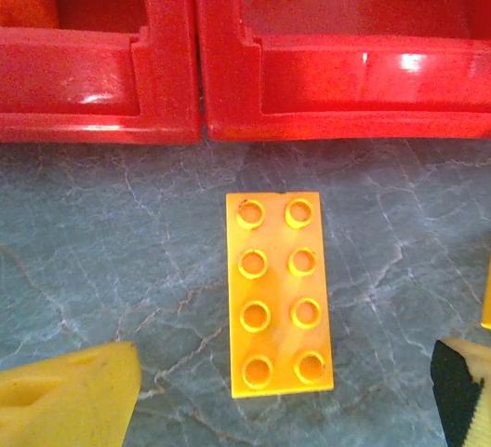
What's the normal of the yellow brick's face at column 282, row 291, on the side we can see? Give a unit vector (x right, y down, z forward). x=0.07, y=-0.21, z=-0.98
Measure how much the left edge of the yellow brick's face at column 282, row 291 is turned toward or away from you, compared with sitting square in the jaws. 10 deg toward me
